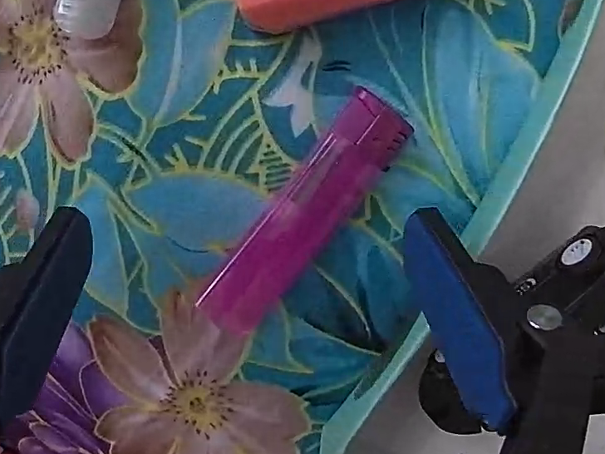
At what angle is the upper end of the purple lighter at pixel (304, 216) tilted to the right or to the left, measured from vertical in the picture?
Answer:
right by 38°
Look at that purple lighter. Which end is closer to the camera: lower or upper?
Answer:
upper
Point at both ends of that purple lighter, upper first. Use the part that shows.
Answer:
(388, 105) and (215, 324)
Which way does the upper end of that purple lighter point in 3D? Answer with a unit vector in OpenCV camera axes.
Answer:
(0.60, -0.76, -0.26)
